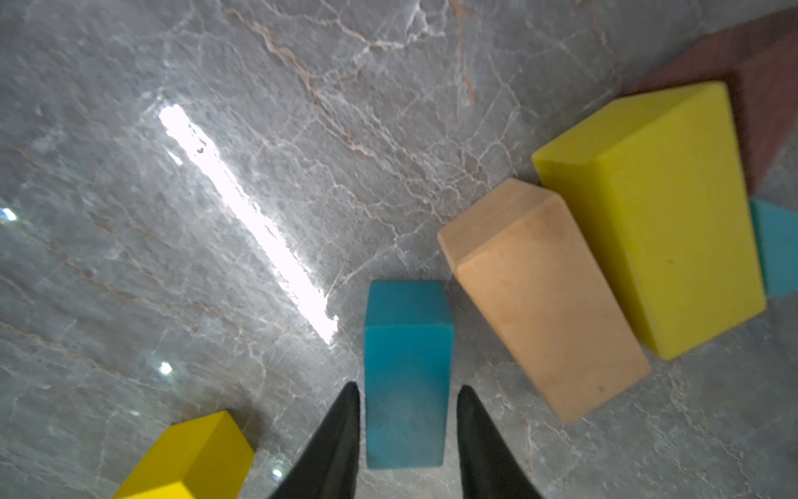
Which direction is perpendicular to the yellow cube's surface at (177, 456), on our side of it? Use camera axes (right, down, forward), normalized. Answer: (-0.28, -0.89, -0.37)
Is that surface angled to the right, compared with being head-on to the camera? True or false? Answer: False.
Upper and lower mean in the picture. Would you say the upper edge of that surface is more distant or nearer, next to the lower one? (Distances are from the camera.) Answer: More distant.
